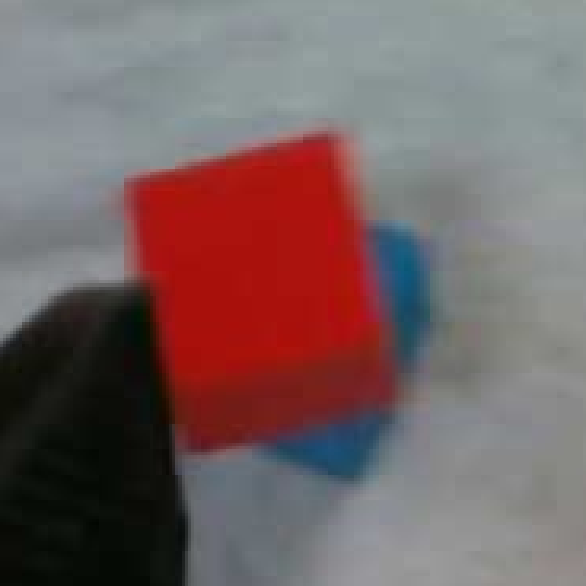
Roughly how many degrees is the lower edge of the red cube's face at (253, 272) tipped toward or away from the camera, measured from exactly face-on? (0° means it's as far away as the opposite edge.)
Toward the camera by 22 degrees
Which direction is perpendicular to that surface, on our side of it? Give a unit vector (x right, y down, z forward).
[-0.11, -0.36, -0.93]
